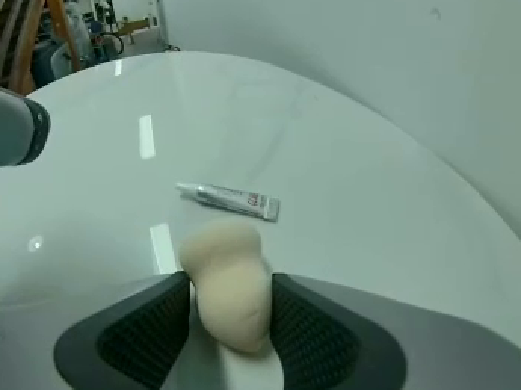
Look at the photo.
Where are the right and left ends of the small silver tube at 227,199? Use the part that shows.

279,210 and 176,188

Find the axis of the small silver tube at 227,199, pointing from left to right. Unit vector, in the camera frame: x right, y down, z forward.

x=0.98, y=0.19, z=-0.01

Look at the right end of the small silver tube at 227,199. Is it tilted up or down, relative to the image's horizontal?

down

